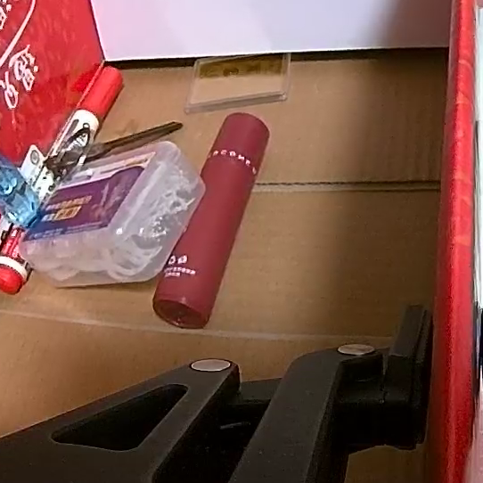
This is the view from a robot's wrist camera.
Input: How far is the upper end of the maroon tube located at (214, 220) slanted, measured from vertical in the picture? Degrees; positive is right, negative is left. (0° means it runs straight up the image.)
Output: 20
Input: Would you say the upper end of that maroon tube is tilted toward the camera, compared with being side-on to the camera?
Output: No.
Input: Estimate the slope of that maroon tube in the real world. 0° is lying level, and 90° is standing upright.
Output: 2°.
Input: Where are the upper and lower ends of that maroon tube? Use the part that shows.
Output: (254, 116) and (177, 326)
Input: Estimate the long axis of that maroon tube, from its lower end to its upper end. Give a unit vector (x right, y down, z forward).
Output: (0.25, -0.75, 0.61)
